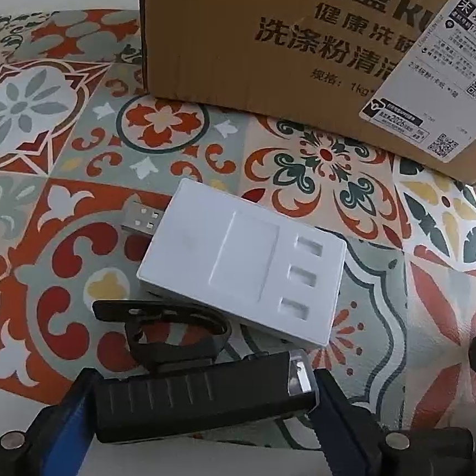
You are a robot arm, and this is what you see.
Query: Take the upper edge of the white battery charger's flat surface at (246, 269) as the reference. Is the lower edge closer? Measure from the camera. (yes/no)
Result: yes
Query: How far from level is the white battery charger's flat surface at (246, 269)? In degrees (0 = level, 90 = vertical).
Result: 1°
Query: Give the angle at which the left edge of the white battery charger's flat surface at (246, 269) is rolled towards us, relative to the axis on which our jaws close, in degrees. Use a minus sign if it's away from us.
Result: 6
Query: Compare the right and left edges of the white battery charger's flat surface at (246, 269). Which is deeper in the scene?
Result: right
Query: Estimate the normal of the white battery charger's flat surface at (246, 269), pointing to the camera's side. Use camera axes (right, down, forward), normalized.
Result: [0.21, -0.44, -0.87]
